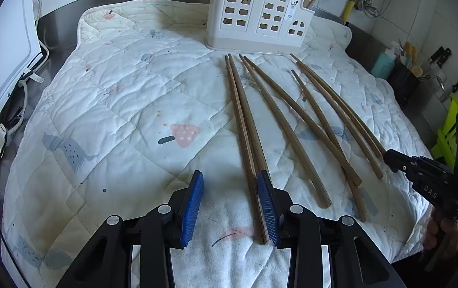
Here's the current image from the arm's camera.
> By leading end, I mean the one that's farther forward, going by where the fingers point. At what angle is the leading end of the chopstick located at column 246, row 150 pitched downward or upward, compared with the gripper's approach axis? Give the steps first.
Ends: upper column 226, row 55; lower column 263, row 244
Axis, lower to upper (right, down, forward): x=-0.11, y=-0.82, z=0.56
Fingers: x=0.00, y=-0.33, z=0.94
Result: Upward by 36 degrees
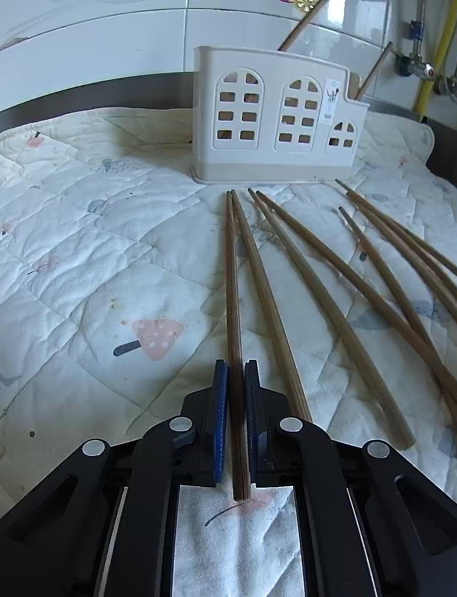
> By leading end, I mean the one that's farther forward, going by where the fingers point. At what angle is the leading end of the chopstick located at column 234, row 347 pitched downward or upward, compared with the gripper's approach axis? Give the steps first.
Ends: upper column 228, row 191; lower column 241, row 501
Axis, lower to upper (right, down, forward): x=-0.02, y=-0.73, z=0.68
Fingers: x=0.02, y=-0.27, z=0.96
Result: Upward by 31 degrees
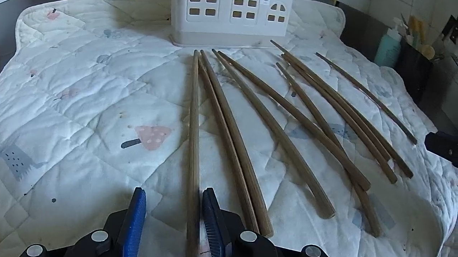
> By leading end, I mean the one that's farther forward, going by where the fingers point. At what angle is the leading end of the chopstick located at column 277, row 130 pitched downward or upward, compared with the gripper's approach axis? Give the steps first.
Ends: upper column 212, row 50; lower column 331, row 217
Axis, lower to upper (right, down, forward): x=-0.38, y=-0.67, z=0.63
Fingers: x=-0.25, y=-0.22, z=0.94
Result: Upward by 31 degrees
